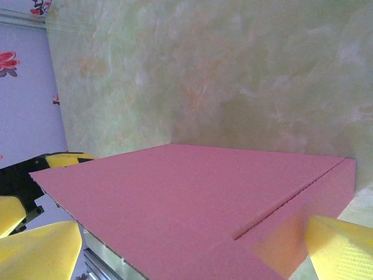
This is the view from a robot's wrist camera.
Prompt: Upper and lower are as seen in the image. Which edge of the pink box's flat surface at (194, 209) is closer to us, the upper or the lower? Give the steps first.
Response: Normal (right, down, forward): x=-0.09, y=-0.99, z=-0.14
Result: the lower edge

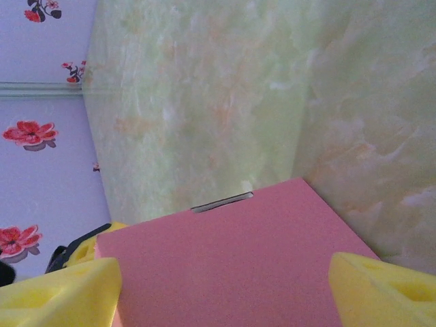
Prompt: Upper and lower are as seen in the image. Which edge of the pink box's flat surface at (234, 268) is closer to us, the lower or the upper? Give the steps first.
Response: Normal (right, down, forward): x=0.14, y=-0.84, z=-0.52
Result: the lower edge

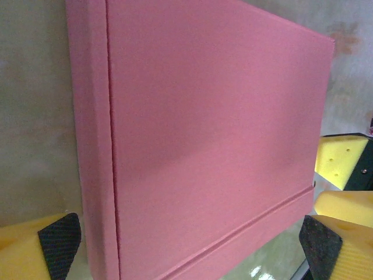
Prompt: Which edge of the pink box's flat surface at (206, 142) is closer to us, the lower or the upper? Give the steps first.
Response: Normal (right, down, forward): x=0.62, y=0.17, z=-0.77
Result: the upper edge

